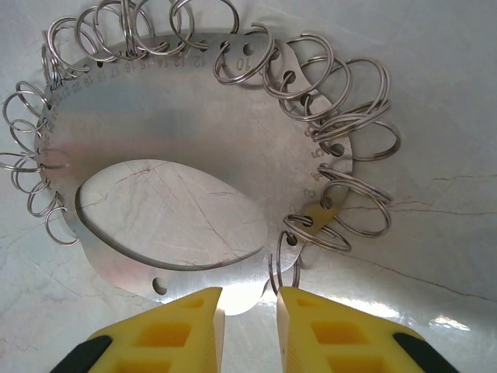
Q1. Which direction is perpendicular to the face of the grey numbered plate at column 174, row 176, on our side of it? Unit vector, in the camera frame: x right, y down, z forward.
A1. (-0.46, 0.19, -0.87)

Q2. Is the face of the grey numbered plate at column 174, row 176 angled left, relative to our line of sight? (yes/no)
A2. Yes

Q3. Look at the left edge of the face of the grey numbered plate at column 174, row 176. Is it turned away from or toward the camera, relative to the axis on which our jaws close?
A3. Away

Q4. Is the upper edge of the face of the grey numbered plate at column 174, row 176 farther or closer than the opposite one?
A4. Closer

